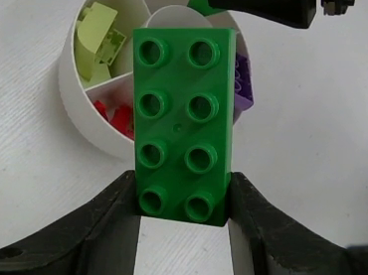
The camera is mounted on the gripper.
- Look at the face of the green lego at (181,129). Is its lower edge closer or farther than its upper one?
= Farther
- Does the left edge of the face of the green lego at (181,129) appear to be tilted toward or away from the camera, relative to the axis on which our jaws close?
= Away from the camera
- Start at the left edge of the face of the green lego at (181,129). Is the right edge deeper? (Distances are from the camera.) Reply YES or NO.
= NO
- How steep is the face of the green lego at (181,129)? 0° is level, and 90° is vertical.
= 43 deg
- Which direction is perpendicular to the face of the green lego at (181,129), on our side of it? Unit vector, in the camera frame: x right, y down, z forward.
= [-0.22, 0.16, -0.96]
